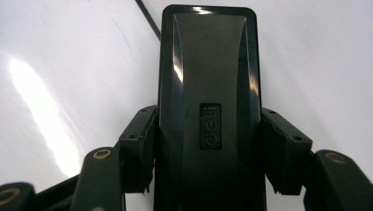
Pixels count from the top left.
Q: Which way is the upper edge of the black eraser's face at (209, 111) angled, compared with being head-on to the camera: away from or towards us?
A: away
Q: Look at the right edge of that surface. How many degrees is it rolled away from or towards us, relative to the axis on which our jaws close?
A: 0°
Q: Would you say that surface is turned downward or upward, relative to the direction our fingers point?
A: up
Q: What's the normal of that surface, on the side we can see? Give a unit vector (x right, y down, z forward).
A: [0.01, -0.19, -0.98]
